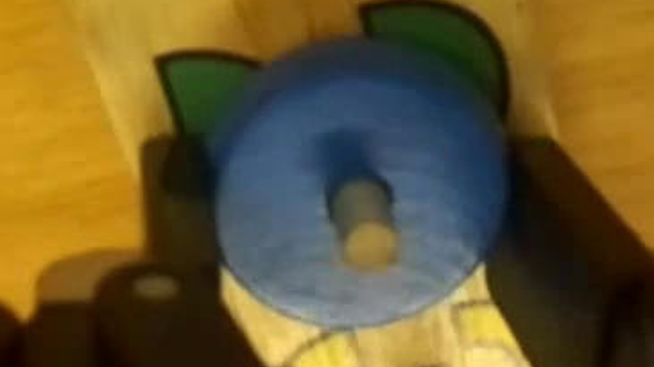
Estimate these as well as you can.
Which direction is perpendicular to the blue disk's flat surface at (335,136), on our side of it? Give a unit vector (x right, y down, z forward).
[0.10, 0.34, -0.93]

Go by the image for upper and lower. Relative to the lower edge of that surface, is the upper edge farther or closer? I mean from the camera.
closer

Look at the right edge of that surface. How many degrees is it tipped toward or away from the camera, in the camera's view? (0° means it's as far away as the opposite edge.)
6° away

